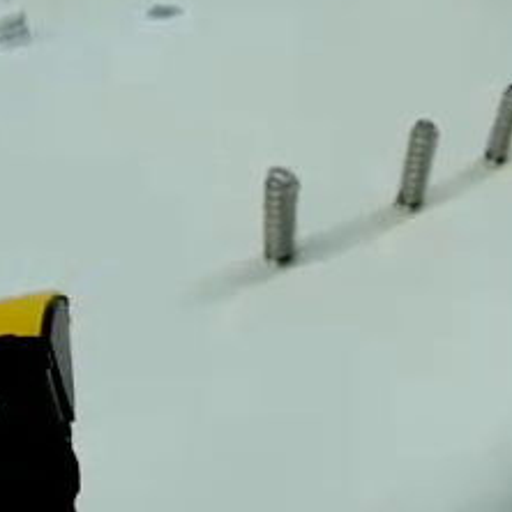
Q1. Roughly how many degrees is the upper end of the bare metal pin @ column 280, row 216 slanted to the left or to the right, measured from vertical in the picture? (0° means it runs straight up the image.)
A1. Right by 2 degrees.

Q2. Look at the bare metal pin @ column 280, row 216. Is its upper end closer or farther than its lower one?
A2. Closer.

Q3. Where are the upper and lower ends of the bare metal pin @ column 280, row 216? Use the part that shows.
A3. column 282, row 169 and column 278, row 264

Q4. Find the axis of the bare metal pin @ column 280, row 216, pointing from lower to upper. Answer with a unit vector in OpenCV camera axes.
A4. (0.00, -0.65, -0.76)

